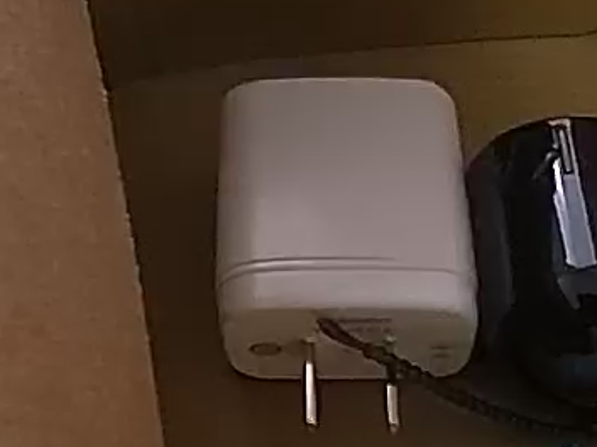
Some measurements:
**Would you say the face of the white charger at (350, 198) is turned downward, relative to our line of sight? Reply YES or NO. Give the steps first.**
Normal (right, down, forward): x=-0.01, y=-0.56, z=-0.83
Result: NO

